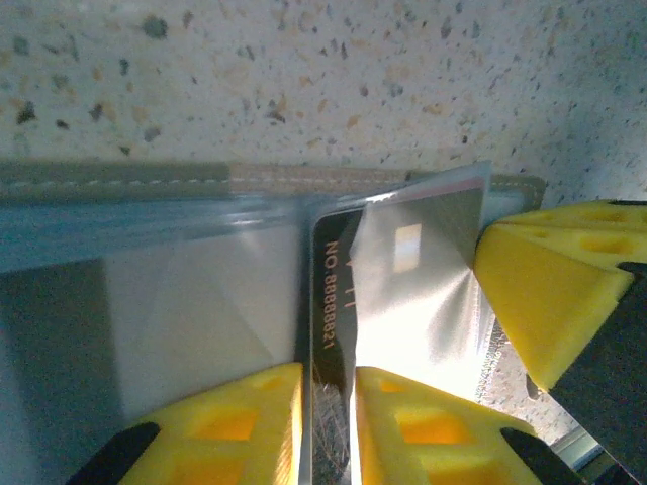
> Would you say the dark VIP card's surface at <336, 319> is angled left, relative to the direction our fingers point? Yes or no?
No
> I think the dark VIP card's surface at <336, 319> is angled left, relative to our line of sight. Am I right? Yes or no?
No
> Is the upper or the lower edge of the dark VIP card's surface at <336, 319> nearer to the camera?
Upper
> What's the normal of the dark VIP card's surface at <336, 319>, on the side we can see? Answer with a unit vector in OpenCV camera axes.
x=0.65, y=0.22, z=-0.73
